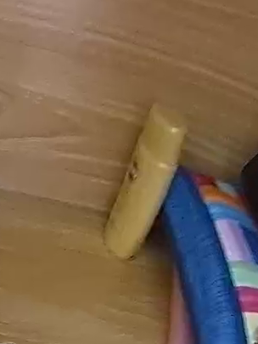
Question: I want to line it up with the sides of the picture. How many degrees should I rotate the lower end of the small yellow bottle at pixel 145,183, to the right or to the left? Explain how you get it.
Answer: Ends: lower 114,256; upper 171,109
Result: Turn it 21° to the right

